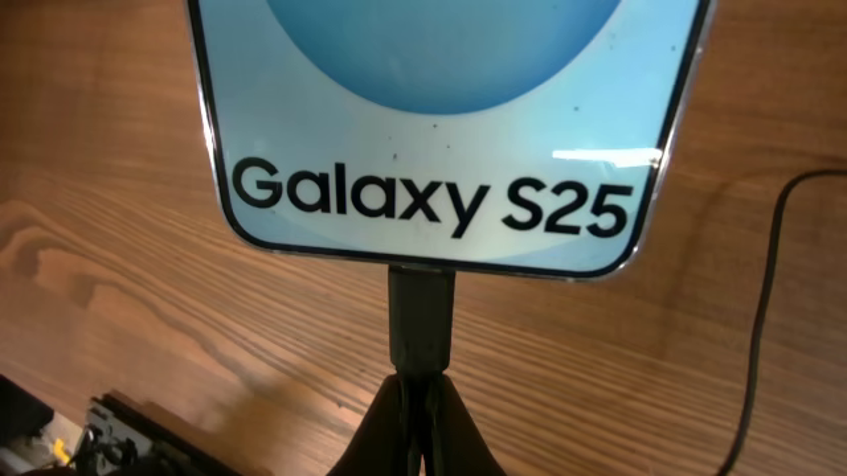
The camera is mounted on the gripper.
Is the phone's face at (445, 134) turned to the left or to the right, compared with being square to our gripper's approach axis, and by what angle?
7 deg to the left
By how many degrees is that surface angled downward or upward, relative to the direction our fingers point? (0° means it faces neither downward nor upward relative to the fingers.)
1 deg downward
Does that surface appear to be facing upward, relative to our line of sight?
no
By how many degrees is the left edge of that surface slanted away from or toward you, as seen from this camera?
4 deg away from me
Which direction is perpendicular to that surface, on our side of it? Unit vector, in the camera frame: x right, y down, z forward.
x=-0.12, y=0.42, z=-0.90
